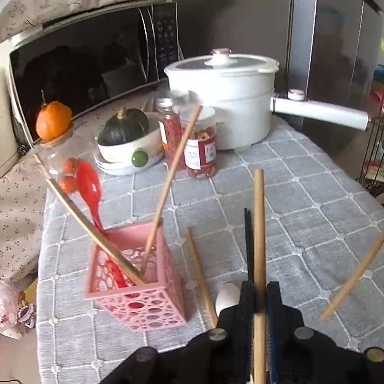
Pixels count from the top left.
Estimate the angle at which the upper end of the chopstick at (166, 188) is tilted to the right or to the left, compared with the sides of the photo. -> 19 degrees to the right
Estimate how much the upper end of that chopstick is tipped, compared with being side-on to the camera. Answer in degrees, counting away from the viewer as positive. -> -16
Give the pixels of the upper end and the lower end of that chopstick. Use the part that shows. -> (199, 105) and (142, 274)
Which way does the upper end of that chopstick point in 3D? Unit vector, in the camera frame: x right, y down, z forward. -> [0.34, -0.91, -0.22]
